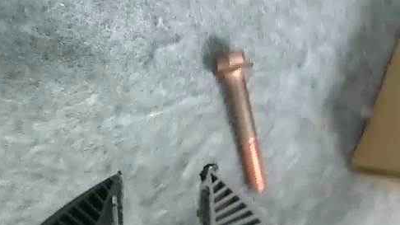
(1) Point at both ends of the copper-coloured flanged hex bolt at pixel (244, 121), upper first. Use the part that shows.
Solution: (229, 53) and (259, 191)
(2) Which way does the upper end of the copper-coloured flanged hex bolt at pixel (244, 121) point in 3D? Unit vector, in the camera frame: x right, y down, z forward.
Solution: x=-0.23, y=-0.97, z=-0.12
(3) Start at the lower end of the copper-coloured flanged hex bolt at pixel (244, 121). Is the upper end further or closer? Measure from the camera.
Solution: Closer
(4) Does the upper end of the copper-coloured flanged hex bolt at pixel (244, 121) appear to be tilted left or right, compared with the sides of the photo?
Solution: Left
